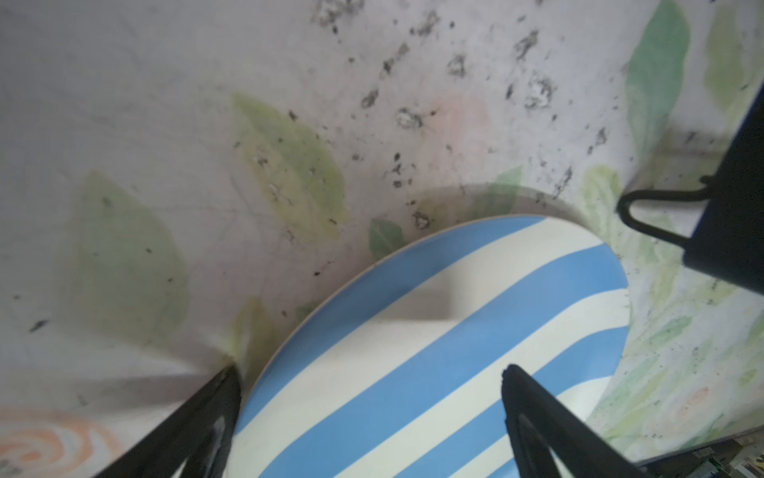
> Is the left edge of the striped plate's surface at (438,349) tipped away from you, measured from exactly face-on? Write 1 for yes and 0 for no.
0
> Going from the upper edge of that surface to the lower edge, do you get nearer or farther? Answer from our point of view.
farther
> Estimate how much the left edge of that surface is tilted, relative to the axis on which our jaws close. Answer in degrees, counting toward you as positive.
16
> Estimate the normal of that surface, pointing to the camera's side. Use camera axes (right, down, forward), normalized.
[0.31, 0.41, -0.86]
